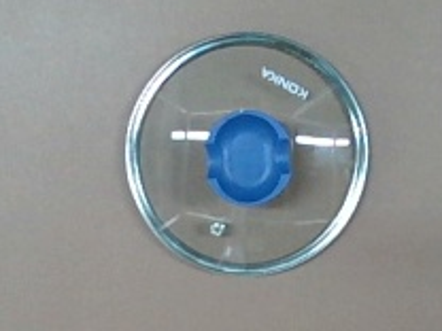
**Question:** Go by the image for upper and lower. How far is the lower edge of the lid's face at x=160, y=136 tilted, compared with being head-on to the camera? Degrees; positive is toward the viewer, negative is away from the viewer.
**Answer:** -1

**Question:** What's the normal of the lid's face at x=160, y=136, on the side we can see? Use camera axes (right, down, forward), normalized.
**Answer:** (-0.01, 0.05, -1.00)

